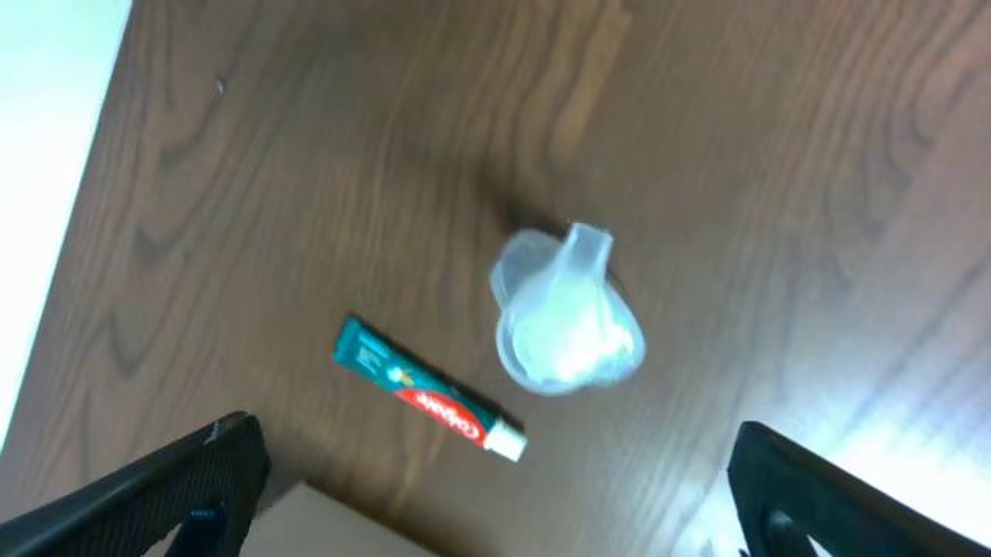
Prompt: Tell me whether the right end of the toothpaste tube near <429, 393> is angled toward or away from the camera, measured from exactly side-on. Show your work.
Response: Ends: right <521, 451>; left <337, 335>
Axis, left to right (right, down, forward): (0.86, 0.47, -0.22)
Result: Toward the camera.

